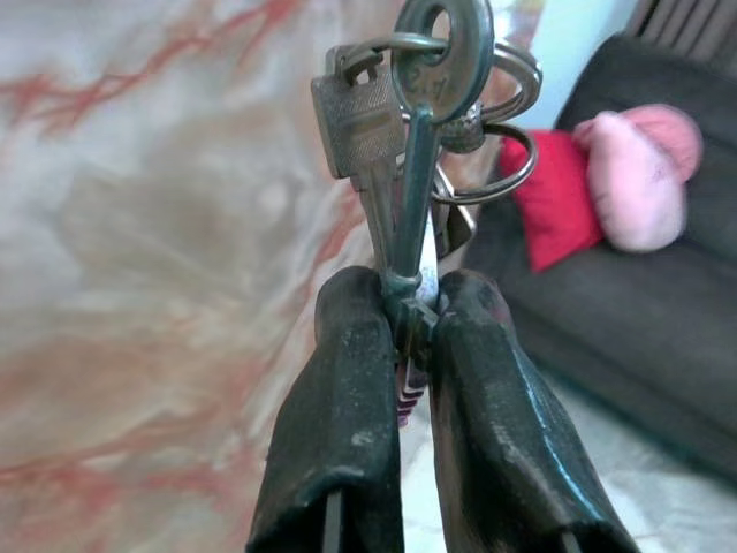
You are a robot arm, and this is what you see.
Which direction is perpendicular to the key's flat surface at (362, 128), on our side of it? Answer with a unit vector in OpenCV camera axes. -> [-0.23, 0.22, -0.95]
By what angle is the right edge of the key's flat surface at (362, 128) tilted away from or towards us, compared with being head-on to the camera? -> Towards us by 14 degrees.
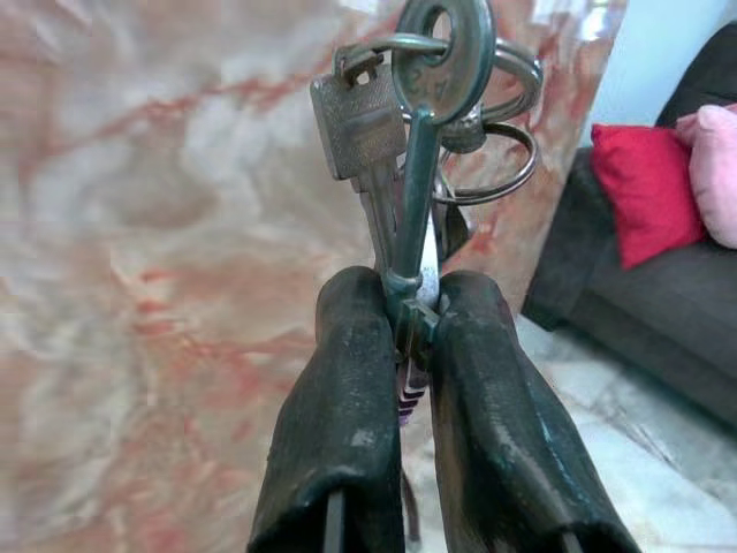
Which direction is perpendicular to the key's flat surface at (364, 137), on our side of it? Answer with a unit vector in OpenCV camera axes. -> [-0.12, 0.20, -0.97]
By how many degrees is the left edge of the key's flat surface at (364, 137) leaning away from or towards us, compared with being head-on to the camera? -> Away from us by 7 degrees.
